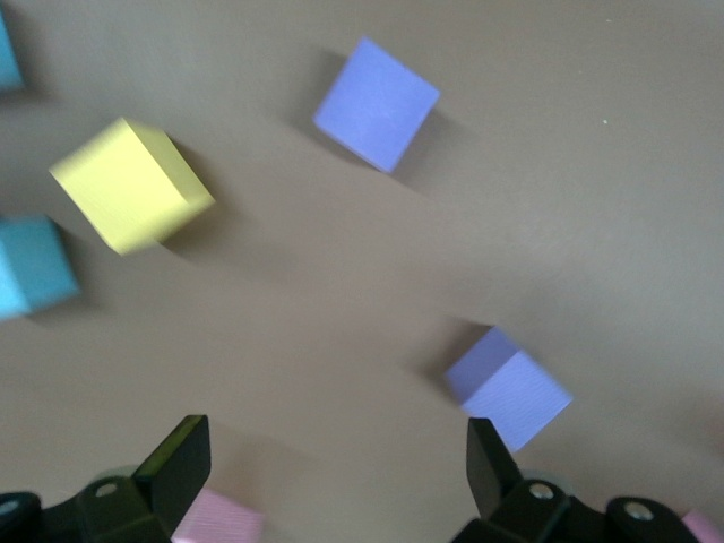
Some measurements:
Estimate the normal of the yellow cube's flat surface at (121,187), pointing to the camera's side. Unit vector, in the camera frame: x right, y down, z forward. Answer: x=0.01, y=0.18, z=-0.98
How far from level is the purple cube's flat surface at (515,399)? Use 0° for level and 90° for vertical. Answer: 5°
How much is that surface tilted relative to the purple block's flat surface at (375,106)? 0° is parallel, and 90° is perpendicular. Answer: 5°
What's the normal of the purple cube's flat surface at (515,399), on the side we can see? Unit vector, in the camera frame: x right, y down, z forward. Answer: x=-0.01, y=0.12, z=-0.99
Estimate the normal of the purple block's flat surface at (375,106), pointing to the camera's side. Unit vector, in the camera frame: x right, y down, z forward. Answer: x=0.01, y=0.20, z=-0.98
